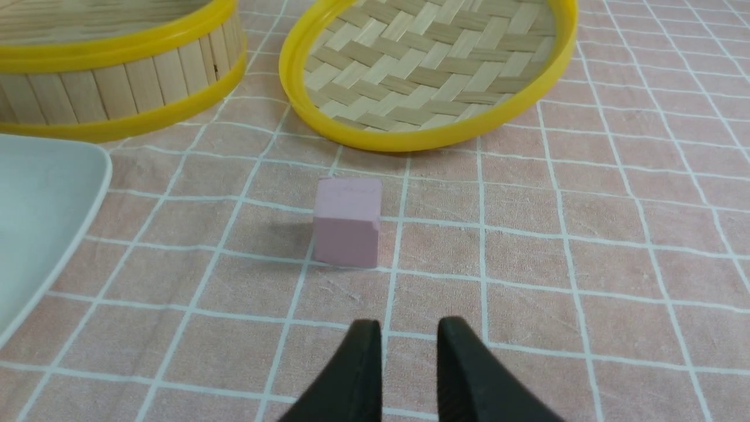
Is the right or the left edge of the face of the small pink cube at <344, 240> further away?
the left edge
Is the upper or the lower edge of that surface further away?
the lower edge
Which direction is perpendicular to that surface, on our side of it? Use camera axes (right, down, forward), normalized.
(-0.12, 0.66, -0.75)
